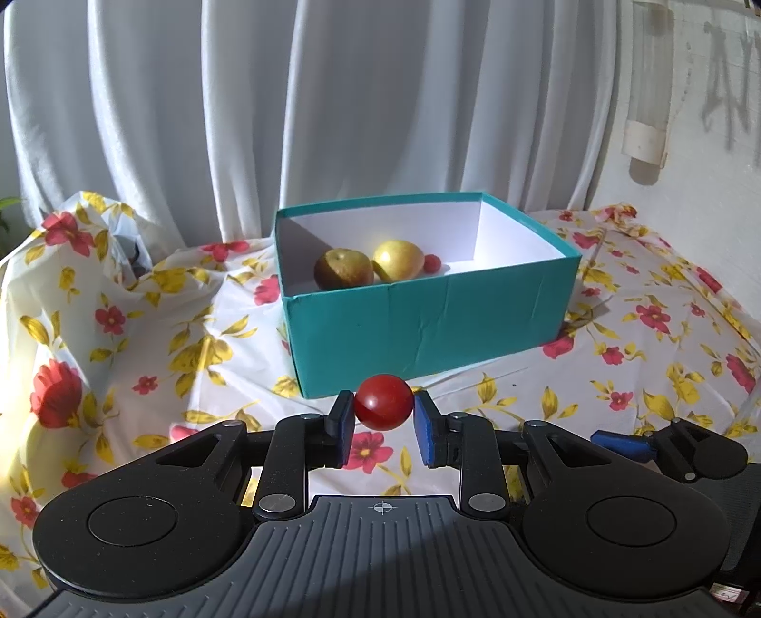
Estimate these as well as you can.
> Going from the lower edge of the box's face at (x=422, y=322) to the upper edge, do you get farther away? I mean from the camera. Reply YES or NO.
NO
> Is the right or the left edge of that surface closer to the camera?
left
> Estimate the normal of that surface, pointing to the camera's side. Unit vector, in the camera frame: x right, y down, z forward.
x=0.29, y=0.56, z=-0.78
